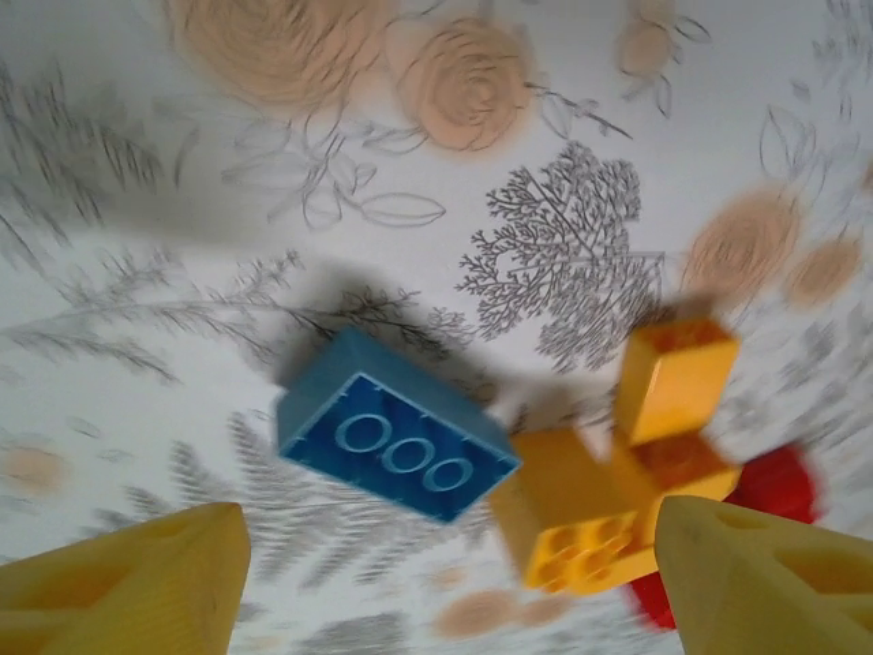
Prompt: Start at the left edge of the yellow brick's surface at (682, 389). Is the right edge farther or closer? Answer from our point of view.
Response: Farther

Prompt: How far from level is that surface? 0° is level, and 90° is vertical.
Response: 1 degree

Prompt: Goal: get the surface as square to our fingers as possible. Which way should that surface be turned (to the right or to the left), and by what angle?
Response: Turn it left by 15 degrees

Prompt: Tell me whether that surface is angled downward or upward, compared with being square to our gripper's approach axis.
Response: Down

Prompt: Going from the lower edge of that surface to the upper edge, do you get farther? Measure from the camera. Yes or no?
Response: No

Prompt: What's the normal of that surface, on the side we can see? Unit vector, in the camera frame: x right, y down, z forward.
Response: x=0.25, y=0.54, z=-0.81

